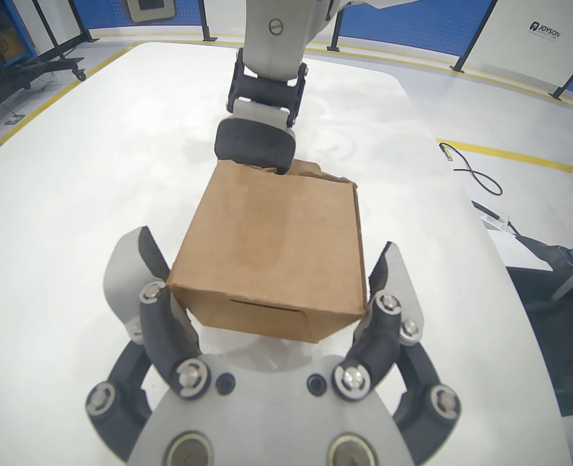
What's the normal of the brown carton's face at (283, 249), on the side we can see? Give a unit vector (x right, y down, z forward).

x=0.16, y=-0.54, z=-0.83

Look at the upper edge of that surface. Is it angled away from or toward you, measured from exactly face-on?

away

